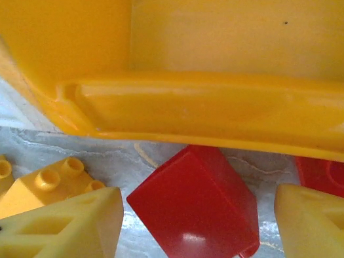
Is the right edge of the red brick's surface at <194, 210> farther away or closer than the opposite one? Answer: Closer.
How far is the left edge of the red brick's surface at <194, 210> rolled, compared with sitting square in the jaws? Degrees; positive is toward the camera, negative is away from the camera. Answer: -11
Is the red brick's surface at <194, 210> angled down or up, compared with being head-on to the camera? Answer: Down.
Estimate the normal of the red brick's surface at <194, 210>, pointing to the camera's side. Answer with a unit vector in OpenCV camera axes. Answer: [-0.29, 0.19, -0.94]
